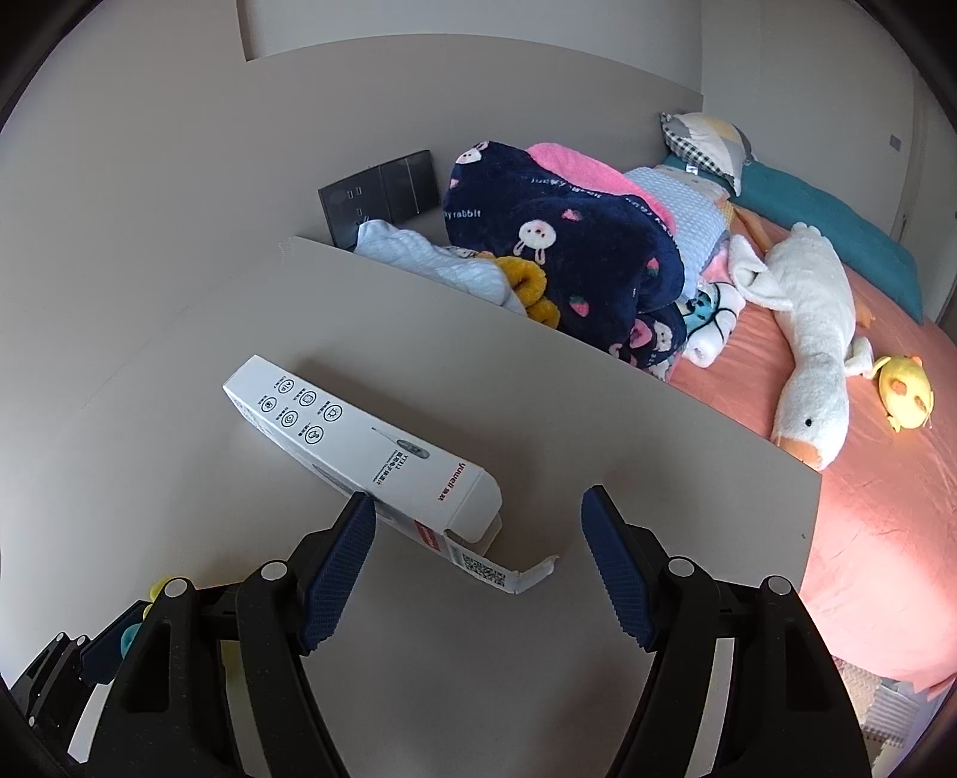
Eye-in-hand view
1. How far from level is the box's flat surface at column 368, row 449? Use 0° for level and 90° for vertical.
1°
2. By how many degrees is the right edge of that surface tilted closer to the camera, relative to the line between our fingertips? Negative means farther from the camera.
4
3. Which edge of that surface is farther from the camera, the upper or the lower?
upper
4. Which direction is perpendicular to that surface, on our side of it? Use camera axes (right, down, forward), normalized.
x=-0.07, y=-0.66, z=-0.75
